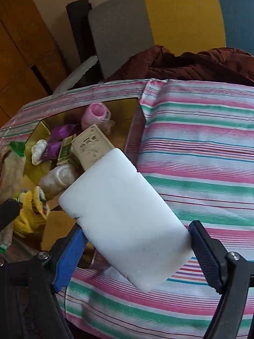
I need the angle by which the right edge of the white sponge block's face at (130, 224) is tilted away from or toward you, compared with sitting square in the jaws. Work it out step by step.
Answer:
Normal (right, down, forward): (-0.05, -0.14, -0.99)
Line between the fingertips: (1.00, 0.00, -0.06)
Result: 1° away
